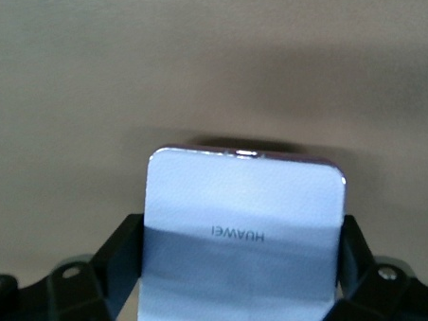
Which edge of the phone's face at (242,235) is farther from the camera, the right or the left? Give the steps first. Normal (right, down, forward): (-0.22, 0.17, -0.96)
Result: Left
